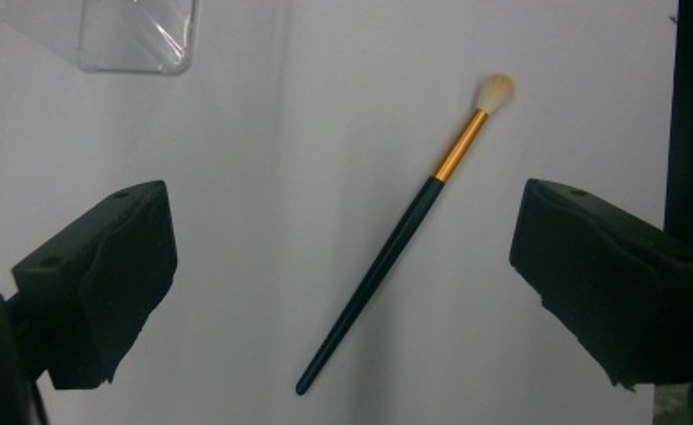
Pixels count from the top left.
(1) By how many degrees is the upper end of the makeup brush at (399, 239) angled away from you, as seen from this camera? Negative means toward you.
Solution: 1
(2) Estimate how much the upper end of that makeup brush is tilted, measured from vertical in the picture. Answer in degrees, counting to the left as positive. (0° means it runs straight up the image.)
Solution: -33
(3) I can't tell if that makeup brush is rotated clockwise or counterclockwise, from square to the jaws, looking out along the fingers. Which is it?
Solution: CW.
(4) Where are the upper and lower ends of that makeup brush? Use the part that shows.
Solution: (506, 76) and (297, 393)
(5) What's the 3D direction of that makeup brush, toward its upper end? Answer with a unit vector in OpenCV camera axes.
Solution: (0.54, -0.84, 0.00)
